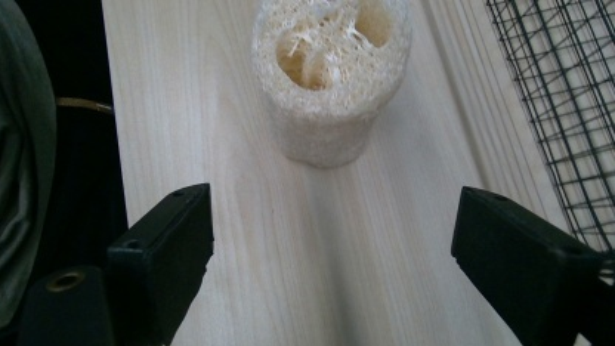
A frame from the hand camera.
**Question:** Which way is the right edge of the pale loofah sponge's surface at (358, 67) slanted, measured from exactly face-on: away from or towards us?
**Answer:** away

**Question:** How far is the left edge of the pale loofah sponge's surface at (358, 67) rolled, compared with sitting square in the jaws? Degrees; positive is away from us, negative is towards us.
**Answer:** -3

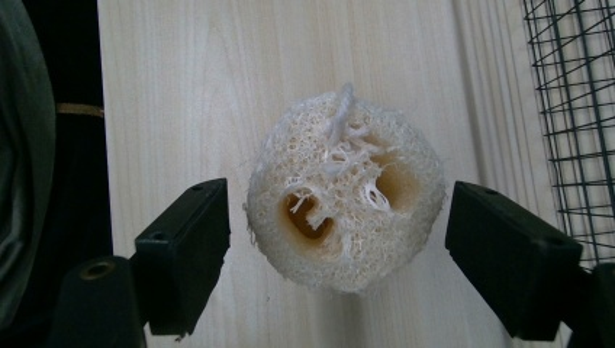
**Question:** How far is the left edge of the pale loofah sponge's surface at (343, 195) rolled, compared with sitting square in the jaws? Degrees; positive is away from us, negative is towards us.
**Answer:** -1

